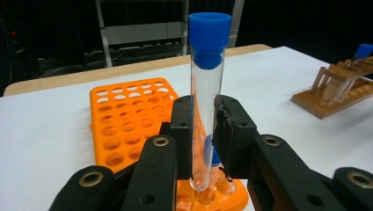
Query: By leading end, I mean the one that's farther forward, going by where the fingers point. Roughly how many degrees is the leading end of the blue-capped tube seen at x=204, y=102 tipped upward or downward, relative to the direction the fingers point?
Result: 75° downward
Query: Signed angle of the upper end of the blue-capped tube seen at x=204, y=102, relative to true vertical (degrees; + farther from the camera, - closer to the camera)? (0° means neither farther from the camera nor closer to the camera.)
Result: 3
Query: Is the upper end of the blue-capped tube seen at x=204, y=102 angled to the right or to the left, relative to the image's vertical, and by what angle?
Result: 3° to the right
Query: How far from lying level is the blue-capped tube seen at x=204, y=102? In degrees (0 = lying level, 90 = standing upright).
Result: 85°
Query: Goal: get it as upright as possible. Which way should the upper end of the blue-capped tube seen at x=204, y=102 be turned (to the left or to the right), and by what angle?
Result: turn it 4° to the right
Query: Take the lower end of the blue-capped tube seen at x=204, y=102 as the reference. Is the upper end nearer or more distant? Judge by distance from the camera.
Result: nearer
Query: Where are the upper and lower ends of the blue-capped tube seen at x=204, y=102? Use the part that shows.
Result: x=208, y=12 and x=200, y=191
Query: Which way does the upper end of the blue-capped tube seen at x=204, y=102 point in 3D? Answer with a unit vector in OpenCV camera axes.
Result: x=-0.01, y=-0.84, z=-0.54
